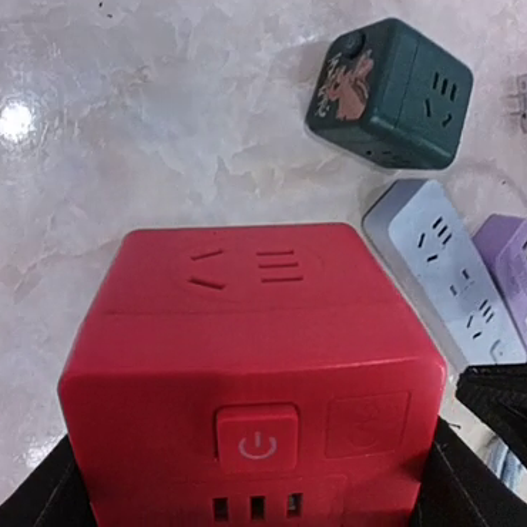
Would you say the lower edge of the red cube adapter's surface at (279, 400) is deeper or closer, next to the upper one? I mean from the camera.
Deeper
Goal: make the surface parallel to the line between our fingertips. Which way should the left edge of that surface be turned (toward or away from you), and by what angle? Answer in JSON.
{"turn": "away", "degrees": 3}
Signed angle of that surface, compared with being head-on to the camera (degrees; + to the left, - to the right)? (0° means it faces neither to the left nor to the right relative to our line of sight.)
-9
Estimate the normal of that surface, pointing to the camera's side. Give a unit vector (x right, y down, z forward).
(0.09, 0.38, -0.92)
